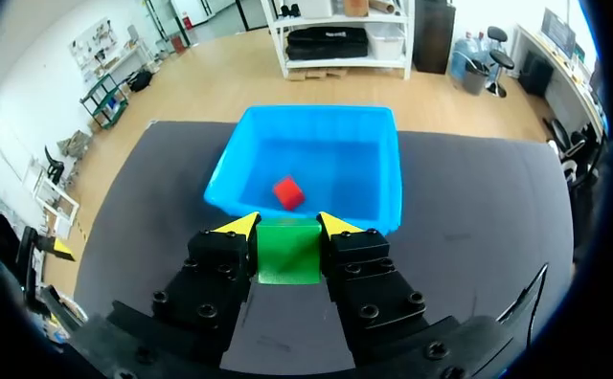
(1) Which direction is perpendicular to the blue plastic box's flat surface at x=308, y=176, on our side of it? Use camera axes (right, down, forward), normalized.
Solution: x=-0.16, y=-0.42, z=-0.89
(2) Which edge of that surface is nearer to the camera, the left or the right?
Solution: The right edge.
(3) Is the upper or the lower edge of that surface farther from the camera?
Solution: The upper edge.
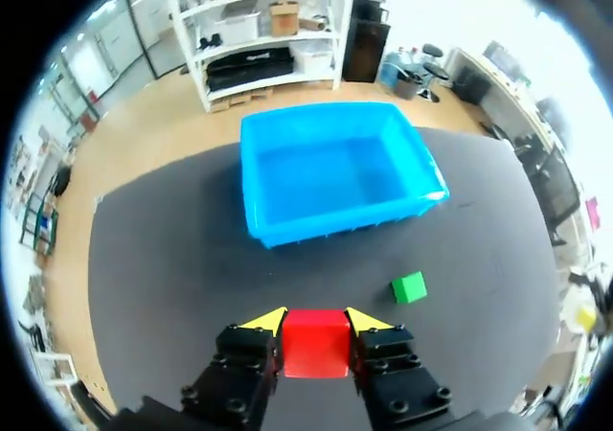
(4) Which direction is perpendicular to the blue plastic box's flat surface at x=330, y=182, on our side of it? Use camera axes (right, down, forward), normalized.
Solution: x=0.02, y=-0.36, z=-0.93
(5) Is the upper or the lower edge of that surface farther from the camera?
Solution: The upper edge.
